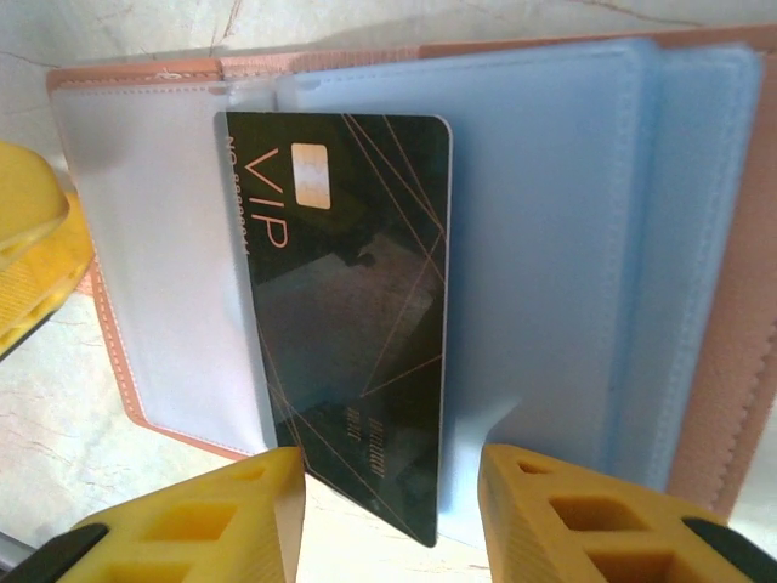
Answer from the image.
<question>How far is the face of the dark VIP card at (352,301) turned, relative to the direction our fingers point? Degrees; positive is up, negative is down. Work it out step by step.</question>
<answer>Normal (right, down, forward): x=-0.53, y=0.35, z=-0.77
Fingers: x=-0.01, y=-0.44, z=0.90
Result: 2</answer>
